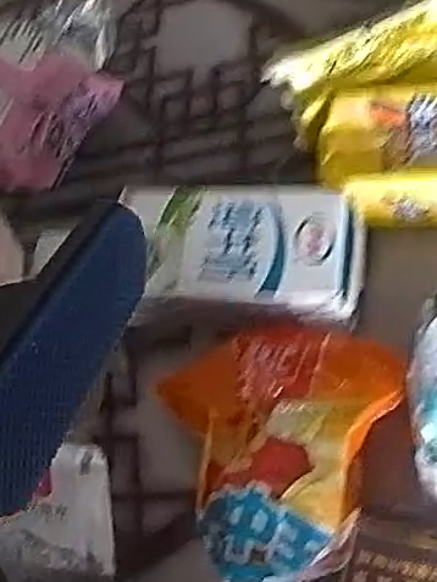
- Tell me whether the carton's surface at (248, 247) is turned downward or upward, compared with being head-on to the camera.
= up
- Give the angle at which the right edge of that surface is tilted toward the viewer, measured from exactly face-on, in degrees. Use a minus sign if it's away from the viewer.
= 21
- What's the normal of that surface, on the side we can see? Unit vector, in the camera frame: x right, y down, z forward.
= [-0.35, -0.42, -0.84]
